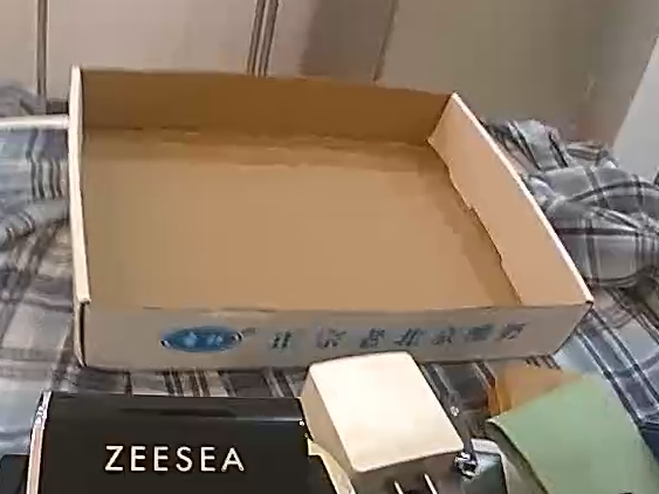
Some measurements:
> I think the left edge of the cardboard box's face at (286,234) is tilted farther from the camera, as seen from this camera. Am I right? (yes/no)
No.
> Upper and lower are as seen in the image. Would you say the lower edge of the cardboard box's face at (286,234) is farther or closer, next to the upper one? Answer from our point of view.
Closer.
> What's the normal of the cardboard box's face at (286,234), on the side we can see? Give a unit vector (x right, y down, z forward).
[0.26, -0.72, -0.64]
